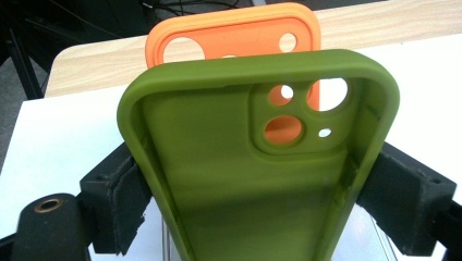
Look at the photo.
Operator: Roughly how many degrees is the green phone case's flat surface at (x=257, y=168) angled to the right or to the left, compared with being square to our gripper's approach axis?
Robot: To the right by 2 deg
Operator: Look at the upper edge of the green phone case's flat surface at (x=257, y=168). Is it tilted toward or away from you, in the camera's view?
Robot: Toward me
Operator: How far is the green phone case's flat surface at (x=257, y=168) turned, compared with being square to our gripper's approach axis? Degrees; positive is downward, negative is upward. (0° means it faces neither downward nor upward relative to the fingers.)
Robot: 13
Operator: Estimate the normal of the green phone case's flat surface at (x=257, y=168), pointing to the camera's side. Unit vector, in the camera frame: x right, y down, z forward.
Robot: (0.04, 0.51, -0.86)
